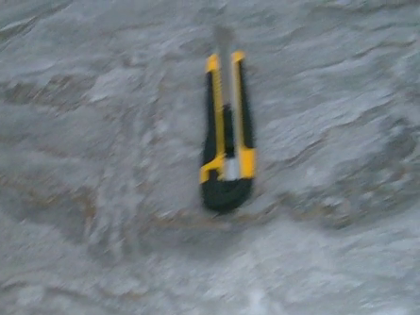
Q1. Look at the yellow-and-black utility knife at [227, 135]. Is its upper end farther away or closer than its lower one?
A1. Farther away.

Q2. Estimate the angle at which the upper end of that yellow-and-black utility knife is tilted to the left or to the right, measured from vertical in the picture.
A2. To the right by 1°.

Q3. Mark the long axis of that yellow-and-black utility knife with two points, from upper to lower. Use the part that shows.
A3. [228, 52] and [226, 212]

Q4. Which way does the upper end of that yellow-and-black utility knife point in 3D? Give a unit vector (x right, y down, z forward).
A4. [0.01, -0.84, 0.54]

